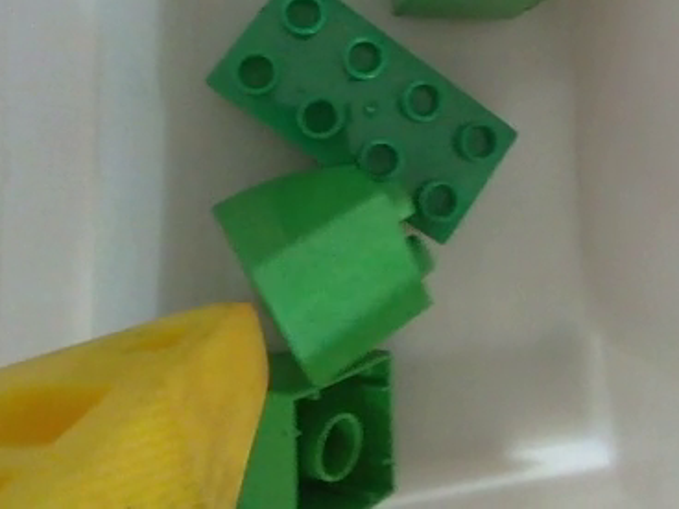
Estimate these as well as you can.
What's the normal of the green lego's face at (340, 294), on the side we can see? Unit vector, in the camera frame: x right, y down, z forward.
x=0.43, y=0.44, z=-0.79
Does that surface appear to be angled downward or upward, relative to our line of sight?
downward
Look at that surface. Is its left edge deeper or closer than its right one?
closer
